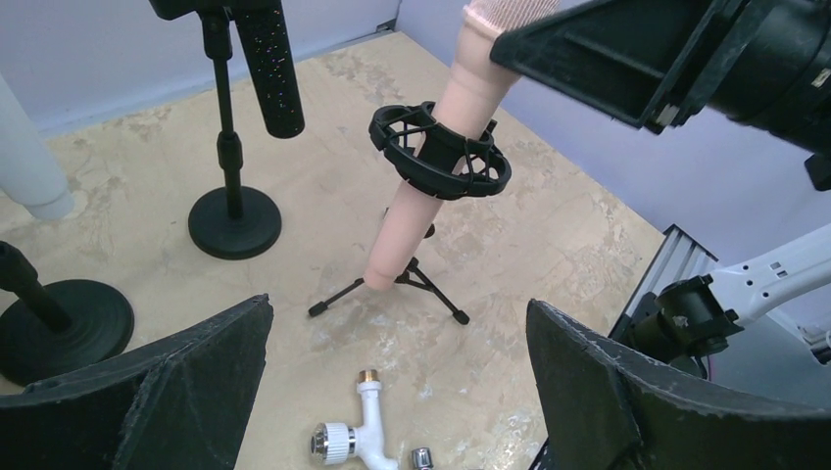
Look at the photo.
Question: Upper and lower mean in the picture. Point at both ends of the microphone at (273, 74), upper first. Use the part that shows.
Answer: (255, 2) and (289, 138)

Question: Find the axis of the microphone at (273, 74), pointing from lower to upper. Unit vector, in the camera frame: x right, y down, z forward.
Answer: (0.05, -0.58, -0.81)

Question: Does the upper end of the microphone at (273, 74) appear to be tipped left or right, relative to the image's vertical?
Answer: left

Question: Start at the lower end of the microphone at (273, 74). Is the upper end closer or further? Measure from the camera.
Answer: closer

